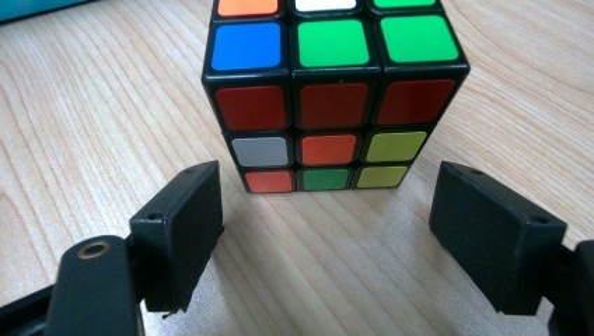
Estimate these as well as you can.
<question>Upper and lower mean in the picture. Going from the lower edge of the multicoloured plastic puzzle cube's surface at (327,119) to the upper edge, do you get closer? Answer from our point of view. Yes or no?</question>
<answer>yes</answer>
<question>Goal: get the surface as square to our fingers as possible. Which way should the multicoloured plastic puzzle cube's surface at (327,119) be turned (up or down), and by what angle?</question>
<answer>turn it up by 42°</answer>
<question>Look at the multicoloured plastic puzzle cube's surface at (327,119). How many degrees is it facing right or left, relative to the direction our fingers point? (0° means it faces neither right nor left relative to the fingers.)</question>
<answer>right by 3°</answer>
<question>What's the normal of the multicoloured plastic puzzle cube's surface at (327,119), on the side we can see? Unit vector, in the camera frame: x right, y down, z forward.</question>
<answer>x=0.04, y=0.87, z=-0.49</answer>
